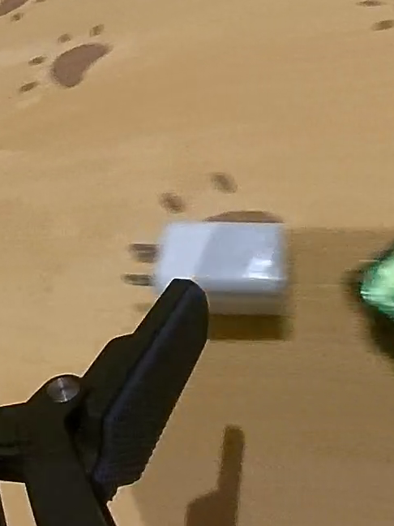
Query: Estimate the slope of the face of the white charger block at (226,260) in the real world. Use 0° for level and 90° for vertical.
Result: 1°.
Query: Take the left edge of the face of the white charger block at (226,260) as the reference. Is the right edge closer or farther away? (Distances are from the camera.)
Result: Closer.
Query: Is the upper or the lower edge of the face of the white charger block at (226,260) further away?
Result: Upper.
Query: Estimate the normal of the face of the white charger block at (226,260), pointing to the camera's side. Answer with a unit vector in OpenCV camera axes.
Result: (-0.22, -0.50, -0.84)
